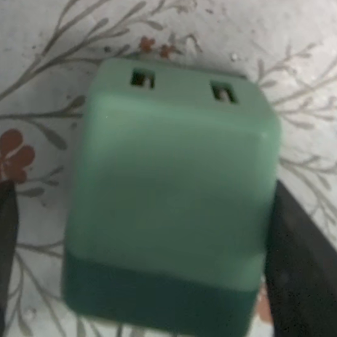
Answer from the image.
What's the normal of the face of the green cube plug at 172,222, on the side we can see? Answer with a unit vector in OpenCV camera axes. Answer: [0.02, 0.48, -0.87]
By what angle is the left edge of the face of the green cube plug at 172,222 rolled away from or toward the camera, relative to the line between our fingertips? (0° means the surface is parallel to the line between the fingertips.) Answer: 3 deg away
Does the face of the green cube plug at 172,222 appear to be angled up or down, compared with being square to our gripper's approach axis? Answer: up
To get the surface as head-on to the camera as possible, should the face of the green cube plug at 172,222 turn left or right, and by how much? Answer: turn it 2 deg left
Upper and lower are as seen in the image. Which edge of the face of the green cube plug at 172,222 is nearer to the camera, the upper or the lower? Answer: upper
